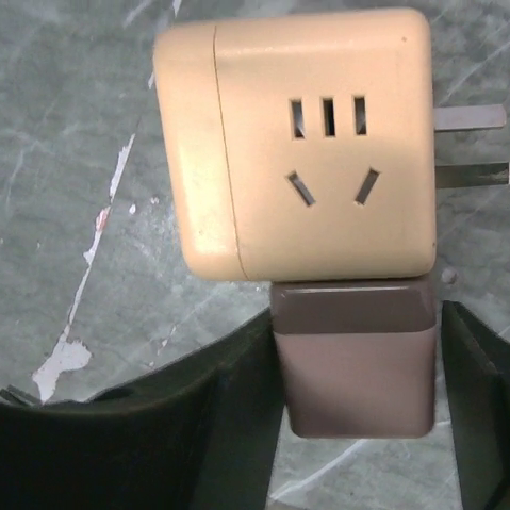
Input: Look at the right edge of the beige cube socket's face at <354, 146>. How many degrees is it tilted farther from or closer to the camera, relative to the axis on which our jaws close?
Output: 3 degrees closer
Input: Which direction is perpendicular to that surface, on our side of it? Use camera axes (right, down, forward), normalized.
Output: (-0.32, 0.26, -0.91)
